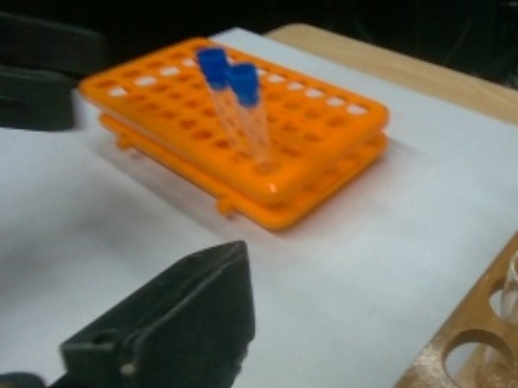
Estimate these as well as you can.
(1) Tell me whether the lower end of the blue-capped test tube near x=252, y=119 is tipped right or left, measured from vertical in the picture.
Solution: right
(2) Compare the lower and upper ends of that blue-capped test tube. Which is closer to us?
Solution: the upper end
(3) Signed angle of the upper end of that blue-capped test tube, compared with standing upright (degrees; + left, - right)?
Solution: -4
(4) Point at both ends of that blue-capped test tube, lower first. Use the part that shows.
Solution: x=264, y=170 and x=240, y=64
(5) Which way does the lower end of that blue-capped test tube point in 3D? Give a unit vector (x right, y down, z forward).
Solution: x=0.16, y=0.71, z=0.68
